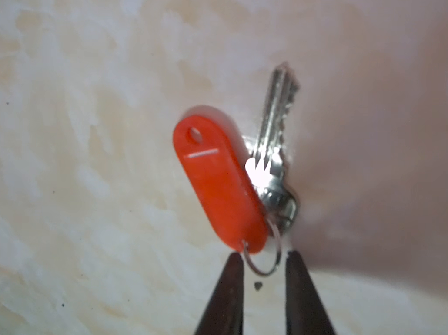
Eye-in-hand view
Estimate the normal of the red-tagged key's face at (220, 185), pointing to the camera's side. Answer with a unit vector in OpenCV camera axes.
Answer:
[-0.46, 0.52, -0.72]
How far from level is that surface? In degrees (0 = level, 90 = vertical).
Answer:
2°
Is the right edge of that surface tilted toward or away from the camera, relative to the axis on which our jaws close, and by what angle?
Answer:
21° toward
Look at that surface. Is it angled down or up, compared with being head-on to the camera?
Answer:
Down
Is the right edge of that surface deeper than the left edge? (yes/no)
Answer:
No
